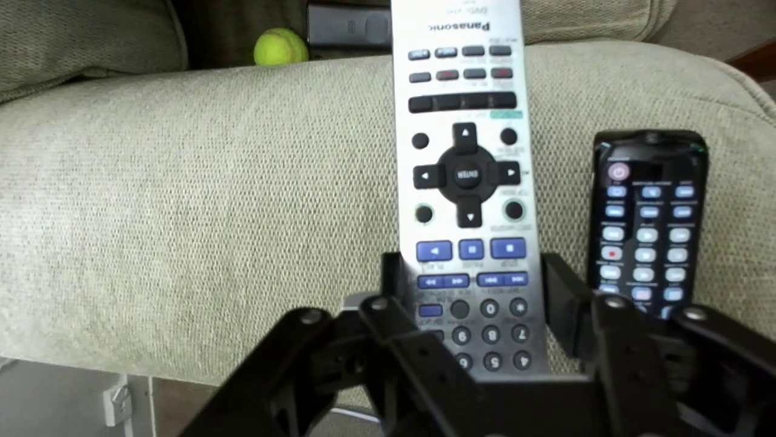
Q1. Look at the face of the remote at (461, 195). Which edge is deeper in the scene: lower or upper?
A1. Upper.

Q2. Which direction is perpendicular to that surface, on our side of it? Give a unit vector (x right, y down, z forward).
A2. (-0.06, -0.12, -0.99)

